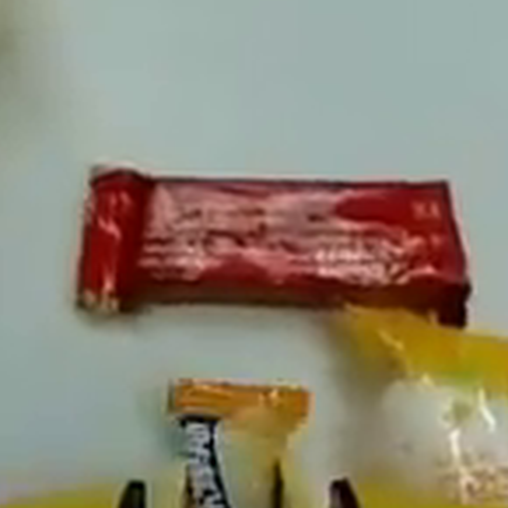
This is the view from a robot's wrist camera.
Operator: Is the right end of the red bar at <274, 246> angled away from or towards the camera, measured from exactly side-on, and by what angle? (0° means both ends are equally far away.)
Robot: 2° towards the camera
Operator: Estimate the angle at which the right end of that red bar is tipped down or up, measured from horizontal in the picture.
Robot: 1° down
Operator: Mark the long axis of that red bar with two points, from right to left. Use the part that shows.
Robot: <468, 247> and <79, 241>
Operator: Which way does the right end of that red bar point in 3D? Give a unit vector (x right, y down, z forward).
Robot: [1.00, 0.02, -0.06]
